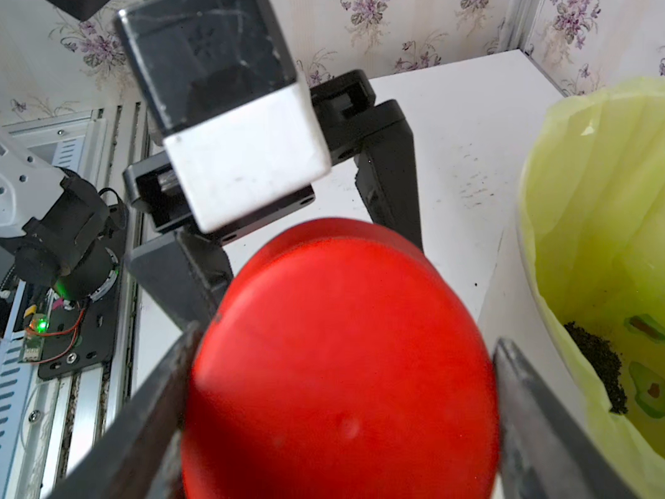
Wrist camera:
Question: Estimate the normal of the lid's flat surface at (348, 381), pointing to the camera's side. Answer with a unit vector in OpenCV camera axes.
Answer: x=0.00, y=0.15, z=-0.99

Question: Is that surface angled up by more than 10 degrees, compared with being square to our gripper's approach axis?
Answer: yep

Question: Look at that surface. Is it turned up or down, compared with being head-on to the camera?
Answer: down

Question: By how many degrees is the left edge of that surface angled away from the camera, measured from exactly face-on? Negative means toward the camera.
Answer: -3

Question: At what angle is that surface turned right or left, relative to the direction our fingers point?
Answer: 3 degrees right

